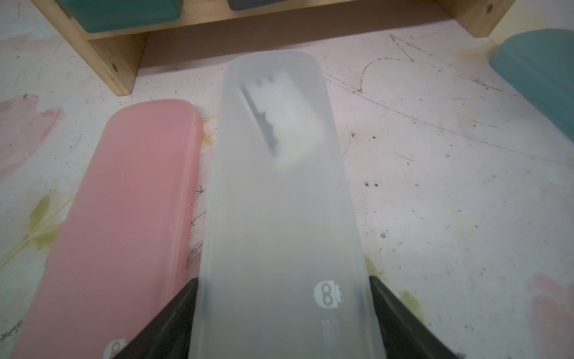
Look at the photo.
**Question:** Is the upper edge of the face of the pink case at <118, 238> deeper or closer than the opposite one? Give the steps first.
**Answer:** Normal (right, down, forward): (0.02, -0.47, -0.88)
Result: Deeper.

